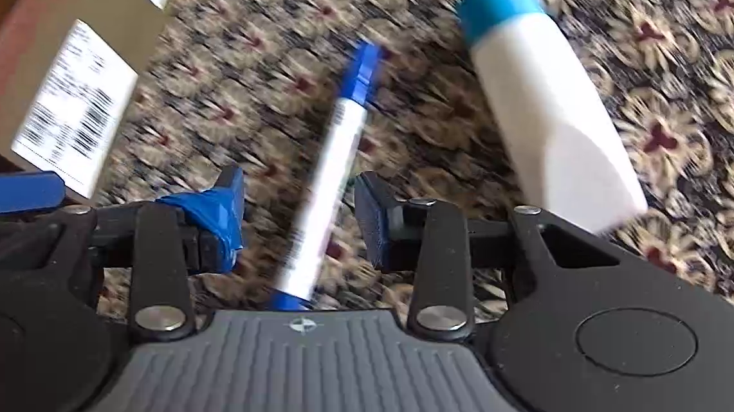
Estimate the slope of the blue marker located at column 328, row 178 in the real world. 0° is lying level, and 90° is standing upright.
1°
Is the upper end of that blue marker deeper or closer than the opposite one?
deeper
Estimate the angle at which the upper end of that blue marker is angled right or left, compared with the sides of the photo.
right by 17°
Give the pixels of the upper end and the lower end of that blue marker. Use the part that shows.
column 367, row 41 and column 286, row 313
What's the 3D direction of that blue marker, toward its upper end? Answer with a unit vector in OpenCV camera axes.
[0.24, -0.93, 0.27]
